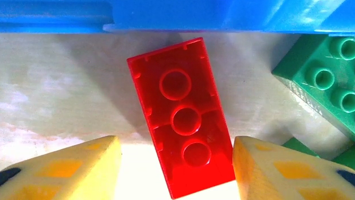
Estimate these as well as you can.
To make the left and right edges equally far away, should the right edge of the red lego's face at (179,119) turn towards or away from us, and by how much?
0°
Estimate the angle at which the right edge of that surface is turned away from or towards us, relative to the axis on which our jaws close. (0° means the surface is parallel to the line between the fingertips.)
0°
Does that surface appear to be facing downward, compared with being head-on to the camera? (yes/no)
yes
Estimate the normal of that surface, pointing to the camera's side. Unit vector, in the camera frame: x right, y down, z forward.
x=0.00, y=0.23, z=-0.97
